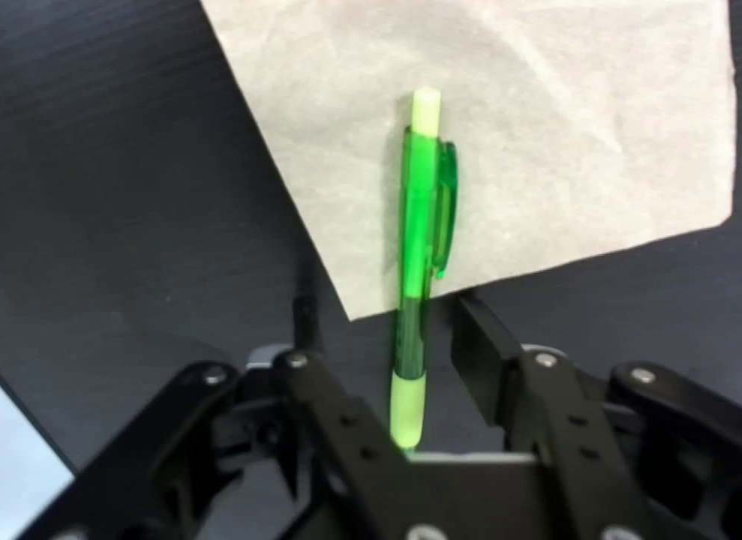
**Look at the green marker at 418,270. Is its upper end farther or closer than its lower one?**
closer

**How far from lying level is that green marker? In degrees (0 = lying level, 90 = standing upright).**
1°

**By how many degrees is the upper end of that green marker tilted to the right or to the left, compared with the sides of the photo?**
6° to the right

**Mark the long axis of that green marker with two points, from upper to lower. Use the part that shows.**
437,88 and 400,448

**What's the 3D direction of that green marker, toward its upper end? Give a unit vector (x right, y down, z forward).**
[0.04, -0.84, -0.54]

